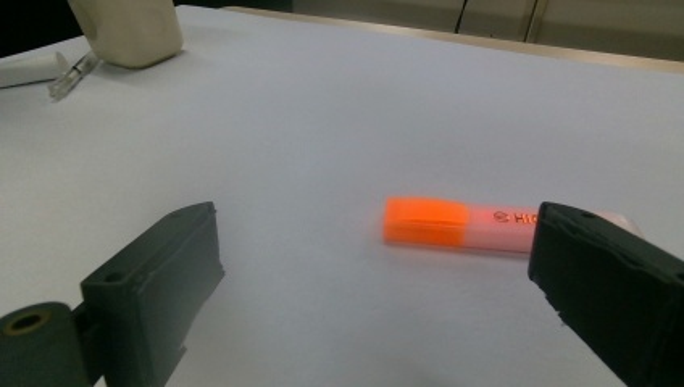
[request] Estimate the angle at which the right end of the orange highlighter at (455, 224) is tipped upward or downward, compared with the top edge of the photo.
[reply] downward by 7 degrees
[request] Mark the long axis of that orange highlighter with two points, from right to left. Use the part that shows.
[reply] (535, 233) and (384, 216)
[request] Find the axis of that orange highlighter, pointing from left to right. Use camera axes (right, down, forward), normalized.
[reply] (0.98, 0.11, -0.18)
